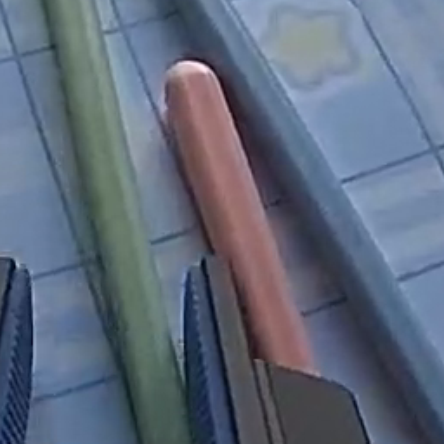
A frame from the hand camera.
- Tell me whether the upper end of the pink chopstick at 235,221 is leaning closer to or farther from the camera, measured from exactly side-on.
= farther from the camera
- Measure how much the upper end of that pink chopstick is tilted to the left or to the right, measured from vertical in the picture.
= to the left by 21 degrees
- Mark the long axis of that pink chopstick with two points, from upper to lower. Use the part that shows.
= 174,63 and 295,379
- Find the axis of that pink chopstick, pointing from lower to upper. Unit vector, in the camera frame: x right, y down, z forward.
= (-0.33, -0.87, 0.36)
